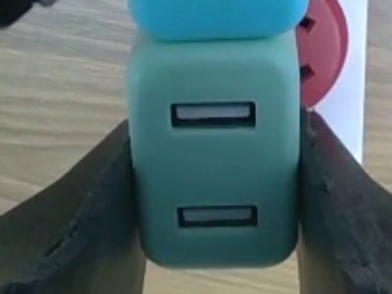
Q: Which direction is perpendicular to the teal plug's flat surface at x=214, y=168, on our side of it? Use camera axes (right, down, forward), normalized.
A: x=-0.03, y=0.48, z=-0.88
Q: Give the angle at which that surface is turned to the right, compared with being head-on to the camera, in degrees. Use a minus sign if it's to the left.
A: 0
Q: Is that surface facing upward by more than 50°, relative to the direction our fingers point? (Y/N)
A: N
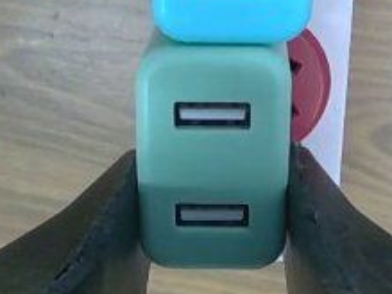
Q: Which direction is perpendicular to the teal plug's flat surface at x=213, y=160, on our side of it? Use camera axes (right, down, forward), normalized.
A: x=-0.05, y=0.30, z=-0.95
